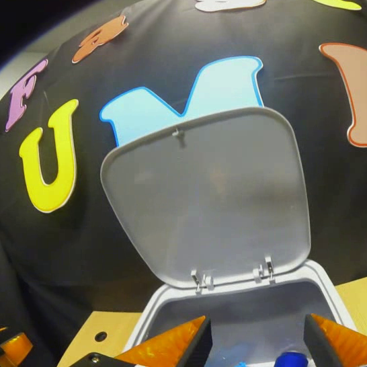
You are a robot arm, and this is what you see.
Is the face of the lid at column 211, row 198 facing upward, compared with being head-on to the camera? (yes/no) no
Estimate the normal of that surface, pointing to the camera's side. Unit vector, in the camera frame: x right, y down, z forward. [-0.22, 0.29, -0.93]
